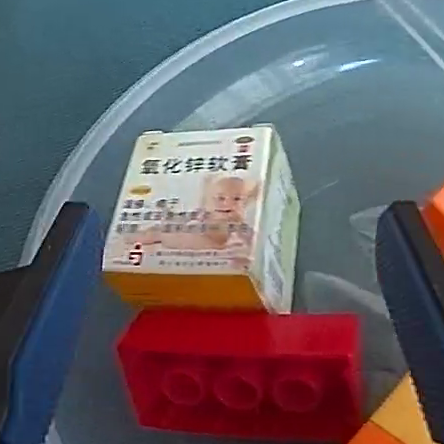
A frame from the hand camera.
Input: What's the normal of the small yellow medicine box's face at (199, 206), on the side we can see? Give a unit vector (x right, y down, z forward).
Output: (-0.26, -0.52, -0.81)
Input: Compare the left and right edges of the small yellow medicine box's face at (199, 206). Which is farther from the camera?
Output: Left.
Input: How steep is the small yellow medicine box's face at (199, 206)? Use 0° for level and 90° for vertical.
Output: 2 degrees.
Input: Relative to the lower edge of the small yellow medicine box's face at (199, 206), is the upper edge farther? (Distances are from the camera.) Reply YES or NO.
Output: YES
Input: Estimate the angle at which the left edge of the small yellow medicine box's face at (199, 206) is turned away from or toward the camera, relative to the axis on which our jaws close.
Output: Away by 14 degrees.
